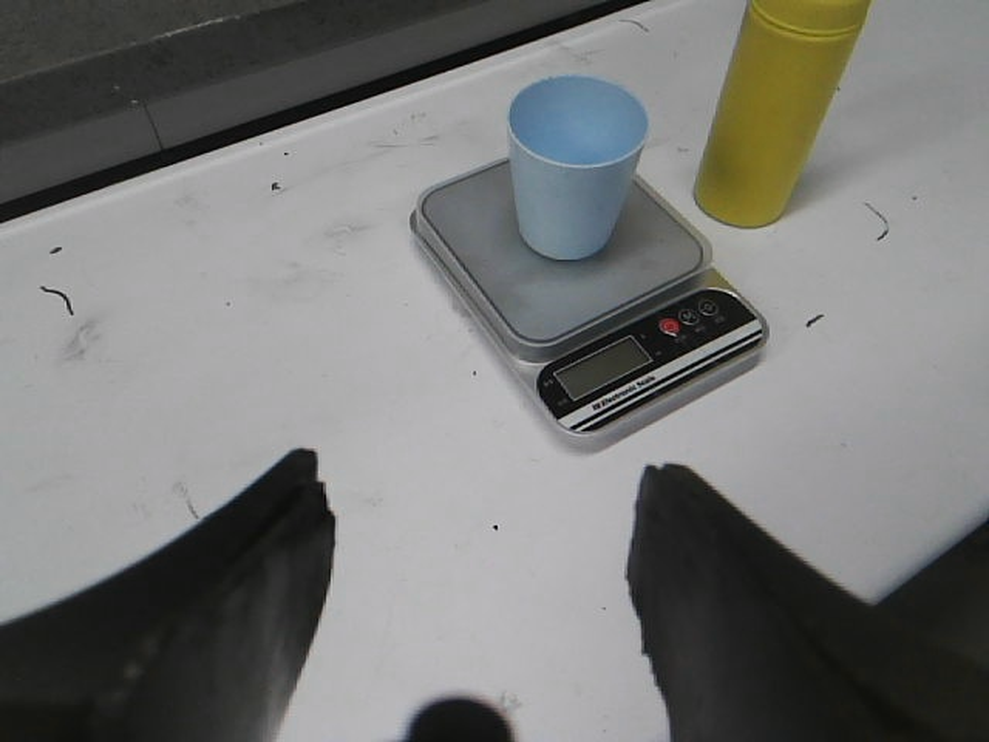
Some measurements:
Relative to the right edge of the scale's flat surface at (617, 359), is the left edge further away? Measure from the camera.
no
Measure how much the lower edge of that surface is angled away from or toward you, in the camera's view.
toward by 31 degrees
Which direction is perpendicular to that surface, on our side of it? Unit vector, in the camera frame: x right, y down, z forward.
[0.07, -0.50, -0.86]
